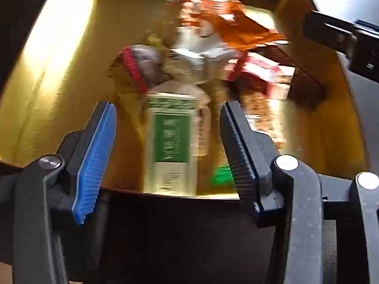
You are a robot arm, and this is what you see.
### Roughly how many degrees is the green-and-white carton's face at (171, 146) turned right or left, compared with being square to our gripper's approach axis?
left by 3 degrees

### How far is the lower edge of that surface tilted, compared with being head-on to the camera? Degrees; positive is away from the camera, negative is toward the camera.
-7

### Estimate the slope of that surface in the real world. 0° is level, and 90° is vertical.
15 degrees

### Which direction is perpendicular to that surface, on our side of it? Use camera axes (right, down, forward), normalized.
x=0.05, y=-0.13, z=-0.99

